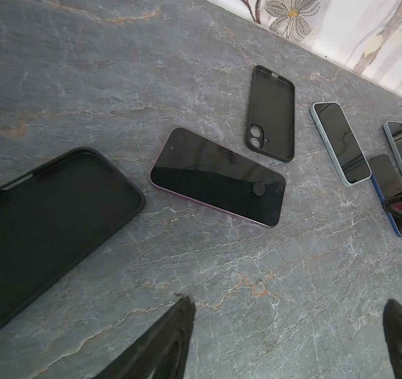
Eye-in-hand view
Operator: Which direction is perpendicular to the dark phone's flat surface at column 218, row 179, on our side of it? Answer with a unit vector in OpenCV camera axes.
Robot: (0.14, -0.30, -0.94)
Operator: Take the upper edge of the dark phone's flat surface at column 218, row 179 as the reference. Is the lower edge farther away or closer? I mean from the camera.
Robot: closer
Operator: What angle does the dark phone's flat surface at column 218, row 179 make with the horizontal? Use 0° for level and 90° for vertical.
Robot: 2 degrees
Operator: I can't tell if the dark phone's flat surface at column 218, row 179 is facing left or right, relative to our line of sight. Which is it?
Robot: right
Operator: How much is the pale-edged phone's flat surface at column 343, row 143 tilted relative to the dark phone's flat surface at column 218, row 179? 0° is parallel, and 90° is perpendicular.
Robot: 2 degrees
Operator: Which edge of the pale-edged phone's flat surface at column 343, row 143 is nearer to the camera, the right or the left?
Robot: the left edge
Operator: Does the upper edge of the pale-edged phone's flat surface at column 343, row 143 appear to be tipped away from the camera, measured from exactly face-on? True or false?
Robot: true
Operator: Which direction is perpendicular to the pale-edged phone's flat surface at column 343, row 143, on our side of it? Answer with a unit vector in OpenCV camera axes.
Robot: (0.14, -0.33, -0.93)
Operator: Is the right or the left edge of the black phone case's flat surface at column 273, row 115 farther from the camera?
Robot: the right edge
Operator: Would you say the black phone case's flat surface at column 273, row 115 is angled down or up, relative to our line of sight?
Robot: up
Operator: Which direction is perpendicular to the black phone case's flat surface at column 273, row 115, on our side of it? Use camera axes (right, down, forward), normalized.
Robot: (0.13, -0.34, -0.93)
